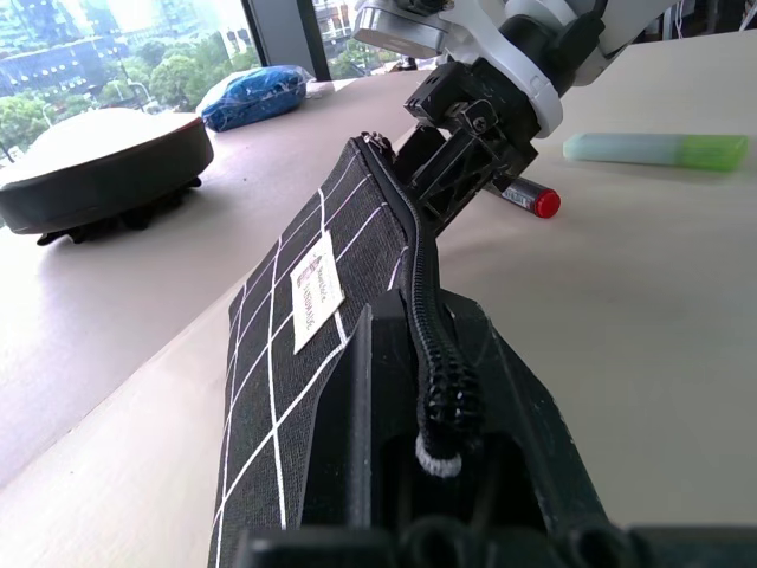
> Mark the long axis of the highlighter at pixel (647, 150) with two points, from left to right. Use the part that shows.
(564, 145) and (745, 155)
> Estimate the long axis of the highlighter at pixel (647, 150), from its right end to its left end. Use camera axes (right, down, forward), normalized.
x=-0.71, y=-0.24, z=0.66
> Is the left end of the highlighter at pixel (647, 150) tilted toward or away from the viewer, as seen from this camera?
Away.
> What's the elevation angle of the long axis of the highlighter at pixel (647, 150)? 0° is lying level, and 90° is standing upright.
2 deg.
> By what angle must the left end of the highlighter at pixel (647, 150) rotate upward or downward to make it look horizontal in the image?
Turn it down by 3 deg.
